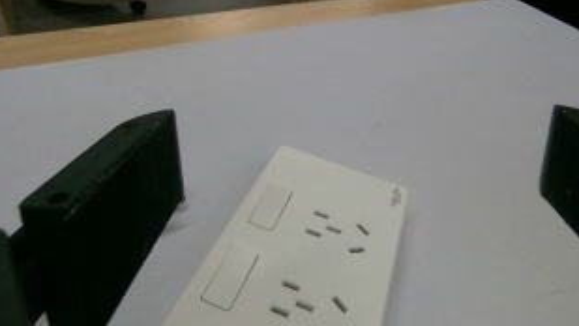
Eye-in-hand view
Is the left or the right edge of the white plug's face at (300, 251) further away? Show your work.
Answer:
Normal (right, down, forward): [0.12, -0.70, -0.70]
Result: right
